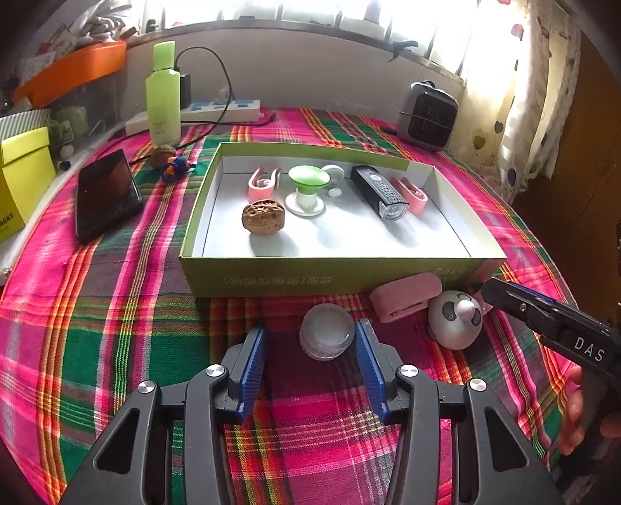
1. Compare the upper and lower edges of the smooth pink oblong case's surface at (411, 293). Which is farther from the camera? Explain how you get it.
Normal (right, down, forward): (0.06, -0.55, -0.83)
Result: upper
